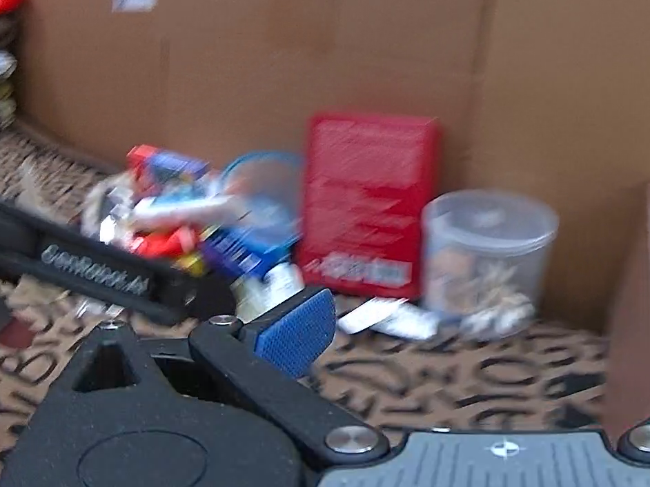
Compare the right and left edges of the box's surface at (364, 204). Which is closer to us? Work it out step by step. Normal (right, down, forward): (-0.42, 0.12, -0.90)
Result: the right edge
